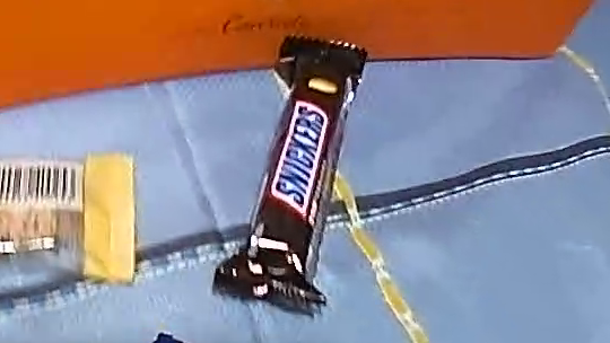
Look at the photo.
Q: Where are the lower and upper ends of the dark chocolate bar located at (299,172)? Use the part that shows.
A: (270,305) and (328,39)
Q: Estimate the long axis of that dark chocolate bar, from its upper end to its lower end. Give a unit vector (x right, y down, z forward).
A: (-0.15, 0.71, -0.69)
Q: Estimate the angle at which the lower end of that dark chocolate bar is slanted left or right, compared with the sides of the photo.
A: 12 degrees left
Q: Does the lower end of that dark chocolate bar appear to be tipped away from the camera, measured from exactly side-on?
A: no
